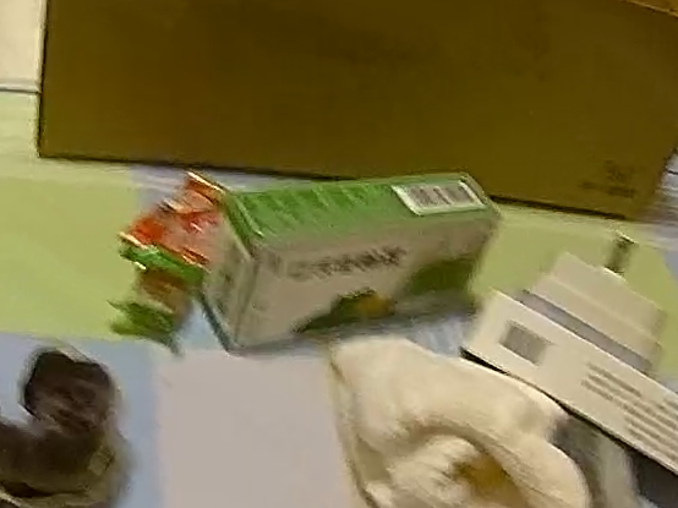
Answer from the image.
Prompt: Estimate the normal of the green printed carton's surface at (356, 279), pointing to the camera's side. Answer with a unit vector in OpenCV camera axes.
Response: (0.48, 0.63, -0.61)

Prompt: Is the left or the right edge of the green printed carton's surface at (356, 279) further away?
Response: Right

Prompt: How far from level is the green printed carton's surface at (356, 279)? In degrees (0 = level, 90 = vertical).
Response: 87°

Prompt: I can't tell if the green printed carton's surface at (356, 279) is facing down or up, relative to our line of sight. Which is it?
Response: Down

